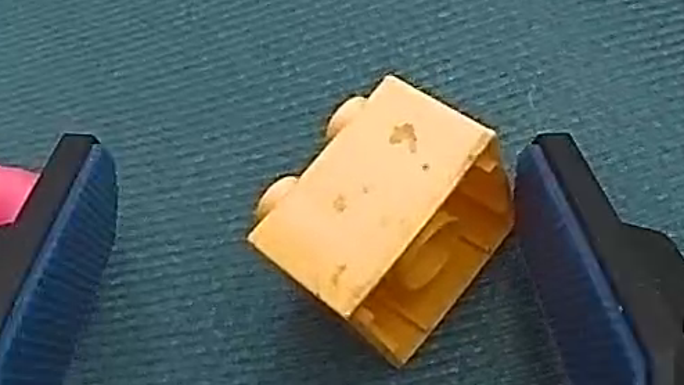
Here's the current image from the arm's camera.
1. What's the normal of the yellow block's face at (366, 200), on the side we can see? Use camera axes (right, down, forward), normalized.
[-0.25, -0.38, -0.89]
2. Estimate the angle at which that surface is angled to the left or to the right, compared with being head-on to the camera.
14° to the left.
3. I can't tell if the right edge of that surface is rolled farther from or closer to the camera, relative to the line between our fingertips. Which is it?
Closer to the camera.
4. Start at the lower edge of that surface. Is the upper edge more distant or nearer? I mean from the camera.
More distant.
